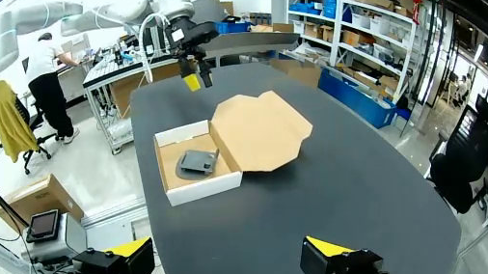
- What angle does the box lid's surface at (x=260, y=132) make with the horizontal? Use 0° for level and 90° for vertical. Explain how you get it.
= Normal (right, down, forward): (-0.22, -0.67, -0.70)
Up: (0.02, -0.80, -0.60)
Result: 17 degrees
